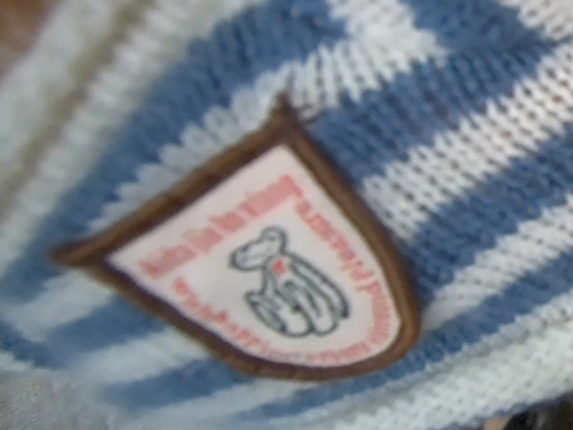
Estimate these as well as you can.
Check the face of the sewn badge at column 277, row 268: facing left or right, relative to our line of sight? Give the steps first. Normal (right, down, forward): (-0.51, 0.56, -0.65)
Result: Left.
